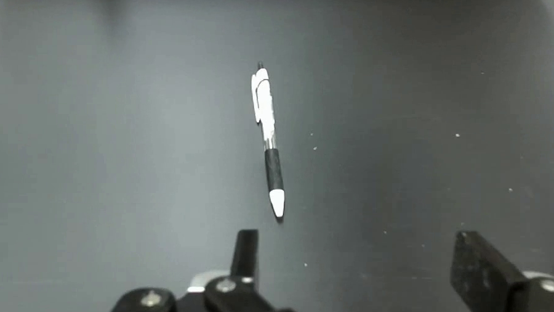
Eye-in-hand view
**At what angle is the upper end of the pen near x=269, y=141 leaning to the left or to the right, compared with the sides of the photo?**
9 degrees left.

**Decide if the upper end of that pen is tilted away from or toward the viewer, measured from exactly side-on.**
Away.

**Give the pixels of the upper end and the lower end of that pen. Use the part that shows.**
x=257, y=62 and x=280, y=217

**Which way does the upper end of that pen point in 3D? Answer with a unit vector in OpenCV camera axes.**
[-0.14, -0.88, 0.46]

